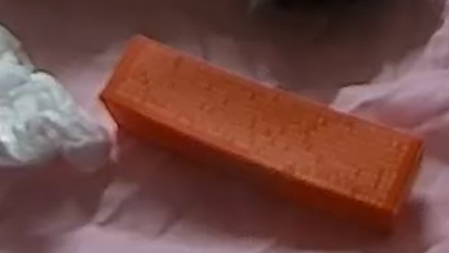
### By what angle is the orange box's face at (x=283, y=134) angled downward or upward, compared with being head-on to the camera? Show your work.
Normal (right, down, forward): [-0.13, -0.41, -0.90]
Result: Up by 24 degrees

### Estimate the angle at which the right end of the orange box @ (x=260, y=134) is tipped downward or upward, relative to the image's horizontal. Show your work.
Ends: right (x=412, y=185); left (x=110, y=74)
Result: Down by 20 degrees

